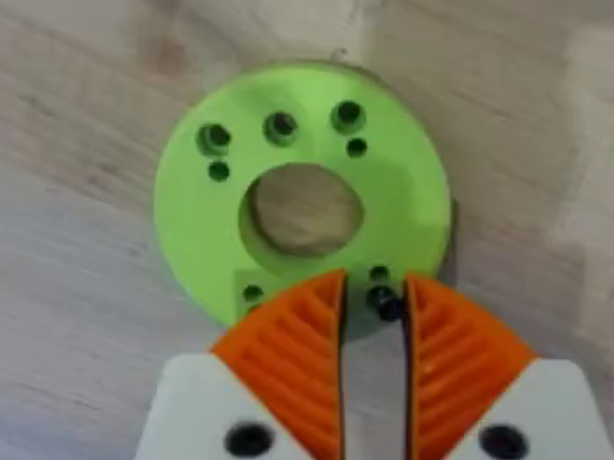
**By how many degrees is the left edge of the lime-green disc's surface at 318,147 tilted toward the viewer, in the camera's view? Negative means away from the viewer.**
-2

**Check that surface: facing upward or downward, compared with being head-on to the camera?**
down

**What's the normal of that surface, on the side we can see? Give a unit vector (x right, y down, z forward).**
[-0.06, 0.35, -0.94]

